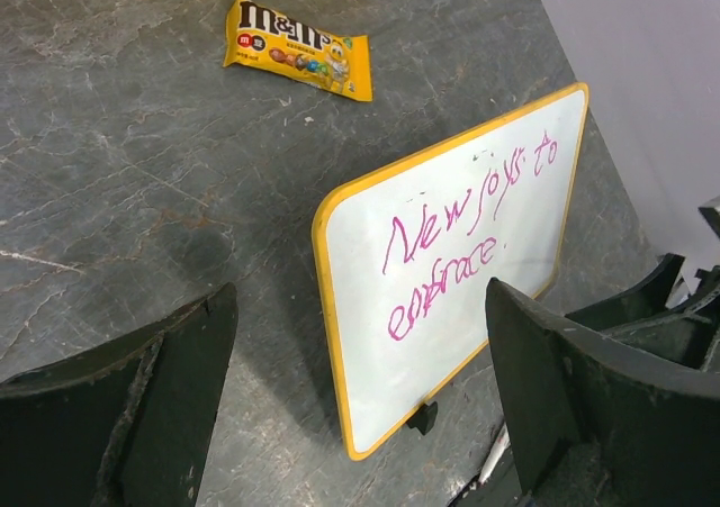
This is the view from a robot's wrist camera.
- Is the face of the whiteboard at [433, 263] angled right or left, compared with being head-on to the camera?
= Right
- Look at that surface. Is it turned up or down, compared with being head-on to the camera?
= Down
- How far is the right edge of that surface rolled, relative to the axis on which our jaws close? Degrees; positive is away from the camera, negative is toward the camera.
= 43
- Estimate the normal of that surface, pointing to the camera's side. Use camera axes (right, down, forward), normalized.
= (0.68, 0.35, -0.64)
